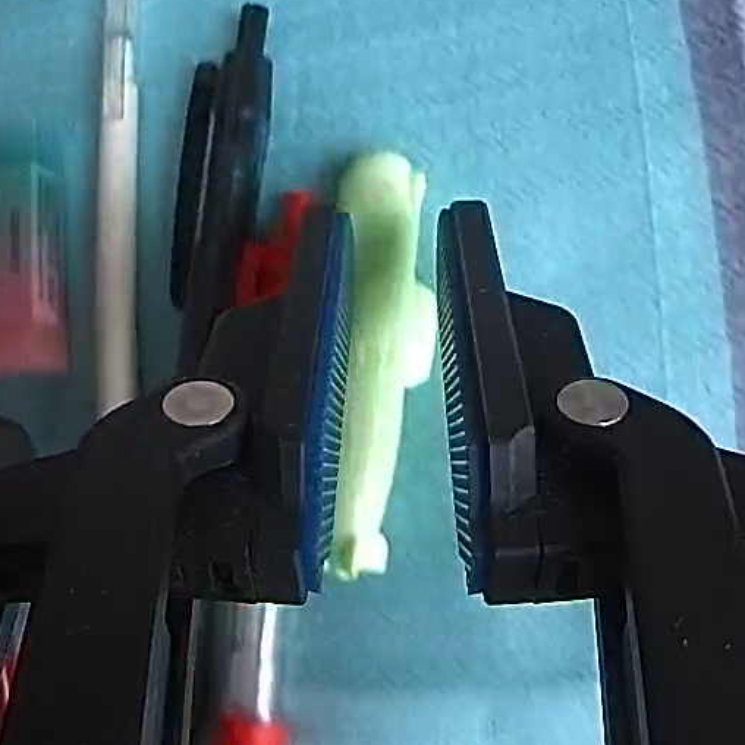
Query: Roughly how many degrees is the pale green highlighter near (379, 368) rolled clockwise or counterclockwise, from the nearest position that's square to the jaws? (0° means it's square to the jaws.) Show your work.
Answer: Ends: upper (402, 151); lower (355, 583)
Axis, lower to upper (right, down, forward): x=0.11, y=-0.99, z=0.08
Fingers: x=0.02, y=-0.63, z=0.78
Result: 8° CW
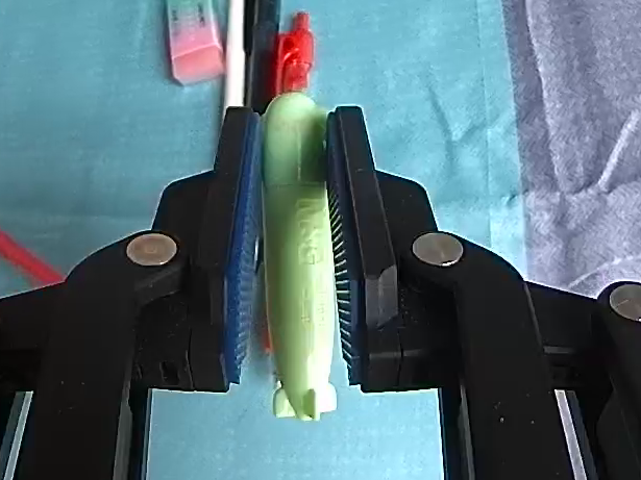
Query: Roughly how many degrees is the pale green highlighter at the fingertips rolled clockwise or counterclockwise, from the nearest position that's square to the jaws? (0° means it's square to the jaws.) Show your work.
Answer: Ends: upper (291, 92); lower (305, 419)
Axis, lower to upper (right, down, forward): x=-0.05, y=-1.00, z=-0.06
Fingers: x=-0.04, y=-0.64, z=0.77
Result: 3° CCW
